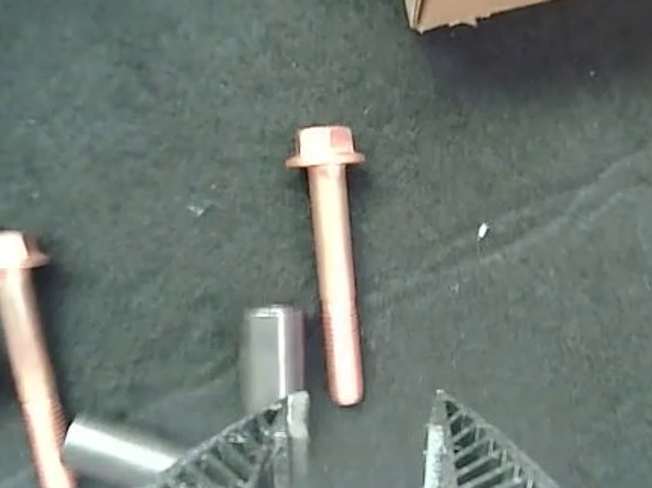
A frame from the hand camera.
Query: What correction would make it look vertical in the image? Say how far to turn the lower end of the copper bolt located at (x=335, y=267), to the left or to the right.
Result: Turn it to the left by 5 degrees
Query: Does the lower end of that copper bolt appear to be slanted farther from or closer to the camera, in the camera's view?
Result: Farther from the camera
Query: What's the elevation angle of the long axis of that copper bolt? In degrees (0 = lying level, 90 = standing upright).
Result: 5 degrees
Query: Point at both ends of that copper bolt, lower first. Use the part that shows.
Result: (x=347, y=405) and (x=323, y=125)
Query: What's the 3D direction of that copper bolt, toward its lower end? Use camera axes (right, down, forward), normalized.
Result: (0.09, 0.99, 0.11)
